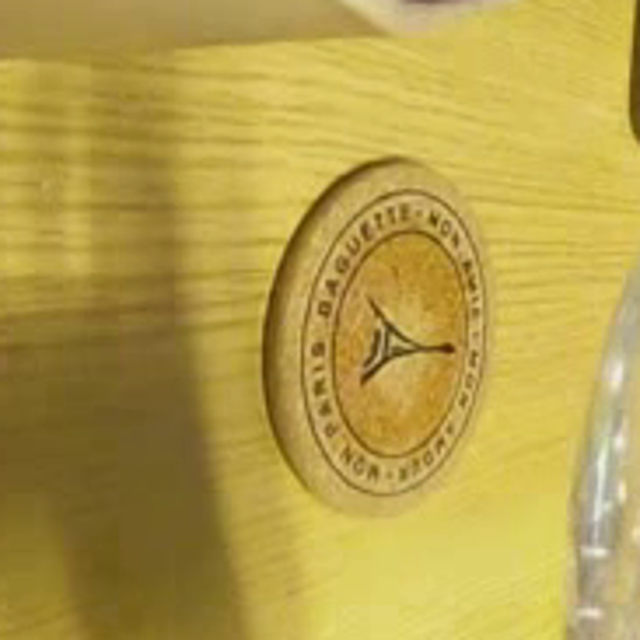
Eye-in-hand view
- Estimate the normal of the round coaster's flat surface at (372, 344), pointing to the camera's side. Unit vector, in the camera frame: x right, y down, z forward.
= (0.72, -0.05, -0.69)
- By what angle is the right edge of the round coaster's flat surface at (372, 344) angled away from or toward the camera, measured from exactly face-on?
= away from the camera by 49 degrees
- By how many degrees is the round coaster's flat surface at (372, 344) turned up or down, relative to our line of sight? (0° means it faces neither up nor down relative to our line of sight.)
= up by 4 degrees
